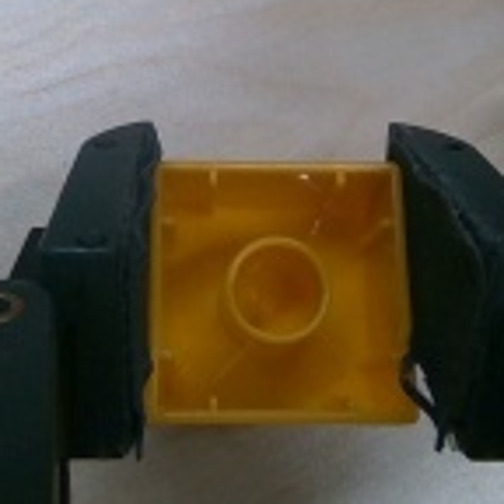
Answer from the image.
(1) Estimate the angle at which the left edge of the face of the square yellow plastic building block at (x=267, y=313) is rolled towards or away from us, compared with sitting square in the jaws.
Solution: 4° towards
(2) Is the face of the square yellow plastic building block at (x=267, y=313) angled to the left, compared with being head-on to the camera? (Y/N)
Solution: N
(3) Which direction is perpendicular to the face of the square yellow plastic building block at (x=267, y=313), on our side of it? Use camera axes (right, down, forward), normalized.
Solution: [0.13, -0.20, -0.97]
